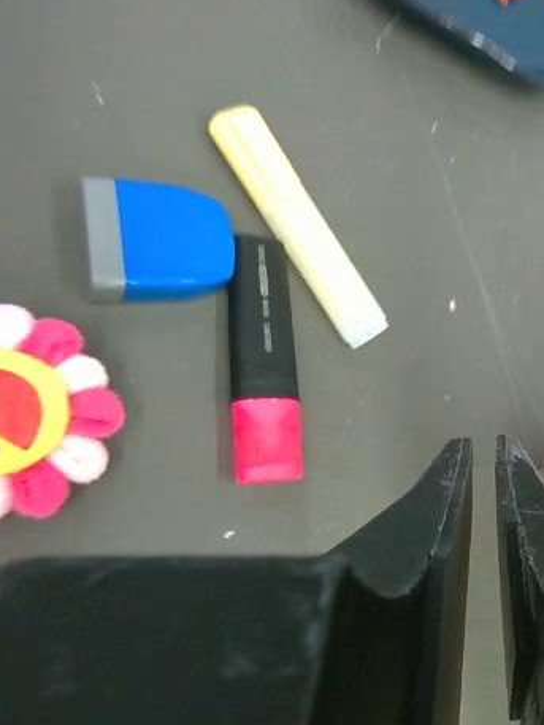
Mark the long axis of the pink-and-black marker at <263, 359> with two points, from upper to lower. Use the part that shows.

<257, 235> and <270, 482>

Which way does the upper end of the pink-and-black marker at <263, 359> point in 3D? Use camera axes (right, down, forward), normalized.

(-0.05, -0.96, 0.27)

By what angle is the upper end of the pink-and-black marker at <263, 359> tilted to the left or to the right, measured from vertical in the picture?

3 degrees to the left

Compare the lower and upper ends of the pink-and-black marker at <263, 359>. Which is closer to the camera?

The lower end

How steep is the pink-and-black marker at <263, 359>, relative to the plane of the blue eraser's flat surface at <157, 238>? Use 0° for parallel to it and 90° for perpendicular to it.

3 degrees

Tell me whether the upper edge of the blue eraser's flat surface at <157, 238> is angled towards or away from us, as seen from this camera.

Away from us

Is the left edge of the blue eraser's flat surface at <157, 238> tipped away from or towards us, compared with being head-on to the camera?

Towards us

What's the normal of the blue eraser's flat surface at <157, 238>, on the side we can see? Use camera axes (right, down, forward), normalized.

(0.37, -0.22, -0.90)

